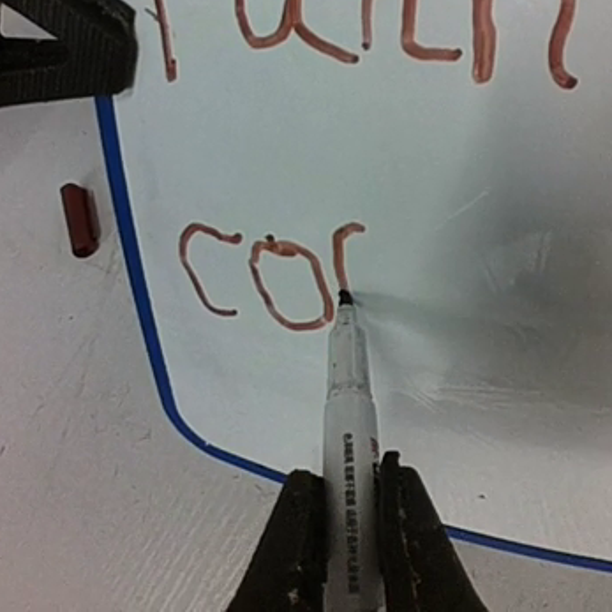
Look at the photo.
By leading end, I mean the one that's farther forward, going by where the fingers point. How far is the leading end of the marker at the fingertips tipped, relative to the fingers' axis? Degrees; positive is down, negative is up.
2
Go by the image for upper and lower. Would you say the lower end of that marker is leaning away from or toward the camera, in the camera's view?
toward
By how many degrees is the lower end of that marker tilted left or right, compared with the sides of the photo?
right by 2°
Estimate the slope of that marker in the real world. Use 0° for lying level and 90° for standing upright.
33°
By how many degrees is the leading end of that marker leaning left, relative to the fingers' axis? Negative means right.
1
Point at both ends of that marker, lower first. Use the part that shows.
column 356, row 611 and column 346, row 291
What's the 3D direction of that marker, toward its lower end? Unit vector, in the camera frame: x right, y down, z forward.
(-0.04, 0.58, -0.81)
